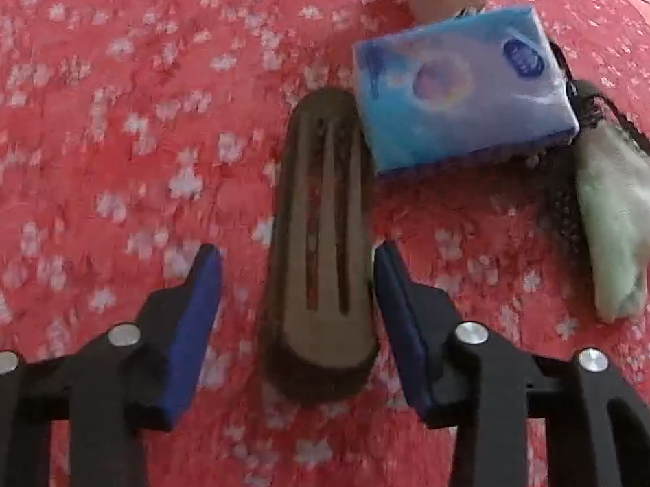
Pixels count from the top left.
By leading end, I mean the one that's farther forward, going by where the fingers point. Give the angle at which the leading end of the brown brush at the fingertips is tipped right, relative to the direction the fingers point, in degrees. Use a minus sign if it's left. 5
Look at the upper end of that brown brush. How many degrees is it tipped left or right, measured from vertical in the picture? Right by 3 deg.
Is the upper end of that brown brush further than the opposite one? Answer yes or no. Yes.
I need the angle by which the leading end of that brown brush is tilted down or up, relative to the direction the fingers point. Up by 30 deg.
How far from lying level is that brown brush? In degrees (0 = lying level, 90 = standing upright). 6 deg.
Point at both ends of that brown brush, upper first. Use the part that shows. <327, 87> and <309, 405>
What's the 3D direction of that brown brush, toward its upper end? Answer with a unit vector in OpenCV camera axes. (0.04, -0.83, 0.55)
